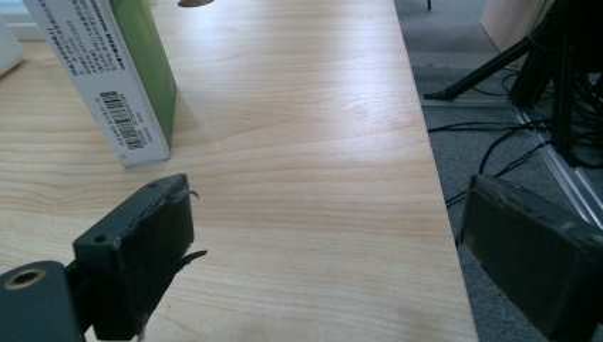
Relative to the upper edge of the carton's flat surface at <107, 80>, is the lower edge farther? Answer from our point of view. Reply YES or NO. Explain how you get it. Normal (right, down, forward): [0.28, 0.65, -0.71]
Result: YES
